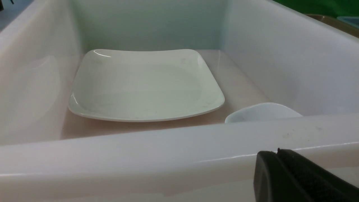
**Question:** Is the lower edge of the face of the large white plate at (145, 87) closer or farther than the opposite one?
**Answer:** Closer.

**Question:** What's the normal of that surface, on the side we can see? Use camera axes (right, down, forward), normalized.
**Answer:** (0.07, -0.84, -0.54)

